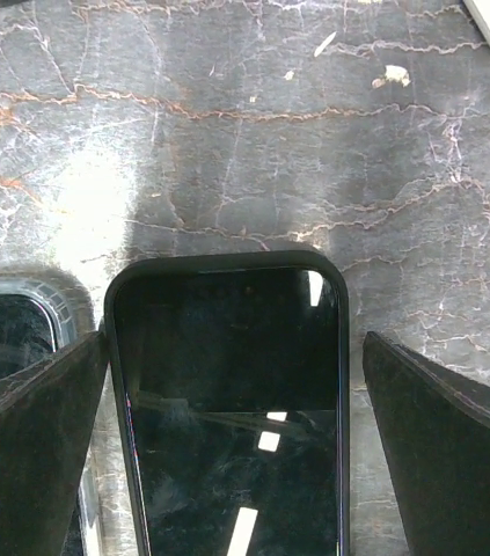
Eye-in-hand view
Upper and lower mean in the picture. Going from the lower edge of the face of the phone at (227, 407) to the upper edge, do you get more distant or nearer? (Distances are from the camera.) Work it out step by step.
Normal (right, down, forward): (0.03, 0.24, -0.97)
Result: nearer
